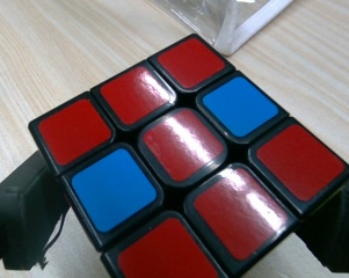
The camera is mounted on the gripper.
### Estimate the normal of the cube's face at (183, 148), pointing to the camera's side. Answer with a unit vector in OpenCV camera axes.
[0.07, -0.42, -0.90]

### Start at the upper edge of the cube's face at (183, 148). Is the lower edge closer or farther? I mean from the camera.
Closer

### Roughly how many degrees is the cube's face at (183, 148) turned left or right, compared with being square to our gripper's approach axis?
3 degrees left

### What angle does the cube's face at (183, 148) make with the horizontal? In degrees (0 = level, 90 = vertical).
2 degrees

